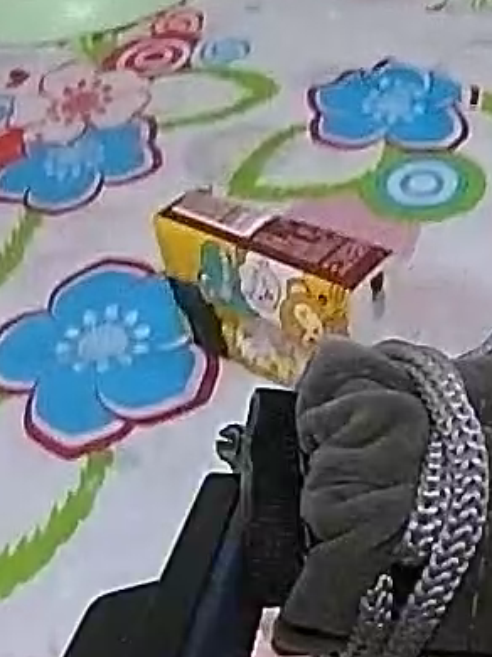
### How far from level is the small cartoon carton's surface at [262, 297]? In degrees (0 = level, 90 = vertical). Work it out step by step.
Normal (right, down, forward): x=-0.65, y=0.56, z=-0.51
Up: x=-0.13, y=-0.75, z=-0.64
Result: 89°

